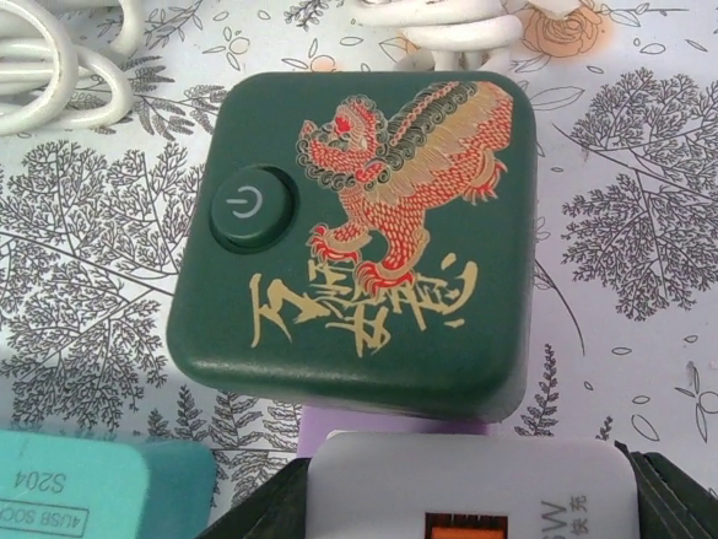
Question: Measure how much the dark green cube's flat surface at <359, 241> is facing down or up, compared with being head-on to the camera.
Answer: 22° up

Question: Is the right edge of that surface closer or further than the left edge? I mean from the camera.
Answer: closer

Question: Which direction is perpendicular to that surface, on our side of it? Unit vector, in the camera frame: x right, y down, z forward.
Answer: x=-0.29, y=-0.31, z=-0.91

